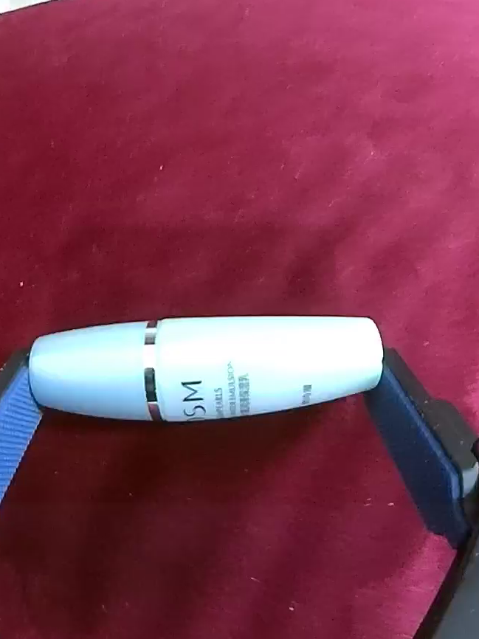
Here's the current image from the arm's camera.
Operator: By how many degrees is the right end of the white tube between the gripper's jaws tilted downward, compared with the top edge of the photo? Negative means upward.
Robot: -3
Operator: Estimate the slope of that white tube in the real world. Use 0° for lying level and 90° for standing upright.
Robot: 1 degree
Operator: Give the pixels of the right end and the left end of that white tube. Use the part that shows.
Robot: (383, 354) and (30, 374)
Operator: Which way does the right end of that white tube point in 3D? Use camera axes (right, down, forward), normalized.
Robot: (1.00, -0.07, 0.02)
